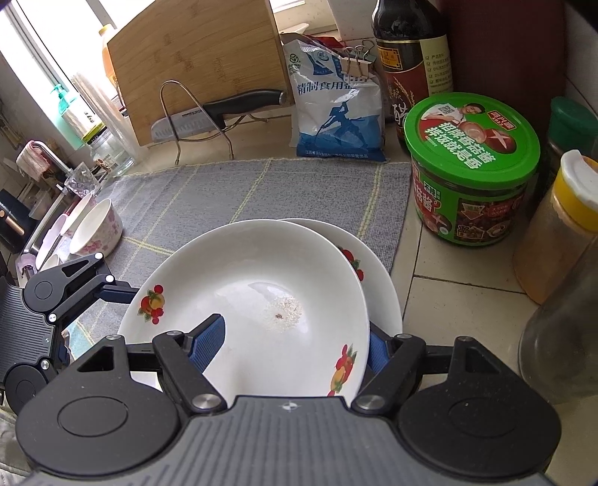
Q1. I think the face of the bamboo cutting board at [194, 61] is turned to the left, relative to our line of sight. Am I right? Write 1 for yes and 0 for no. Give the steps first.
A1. Normal (right, down, forward): x=-0.41, y=0.58, z=-0.71
Result: 1

